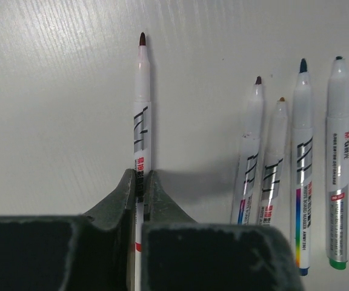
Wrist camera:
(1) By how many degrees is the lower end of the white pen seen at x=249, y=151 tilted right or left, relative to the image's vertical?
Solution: 8° left
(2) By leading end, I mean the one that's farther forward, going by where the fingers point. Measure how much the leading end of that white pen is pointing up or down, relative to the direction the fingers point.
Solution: 55° up
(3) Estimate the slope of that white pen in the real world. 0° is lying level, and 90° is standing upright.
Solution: 3°
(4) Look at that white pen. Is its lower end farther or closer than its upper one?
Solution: farther
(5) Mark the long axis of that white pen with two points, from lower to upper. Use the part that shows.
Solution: x=238, y=224 and x=258, y=76
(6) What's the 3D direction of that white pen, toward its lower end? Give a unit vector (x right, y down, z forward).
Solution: (-0.05, 0.97, 0.24)
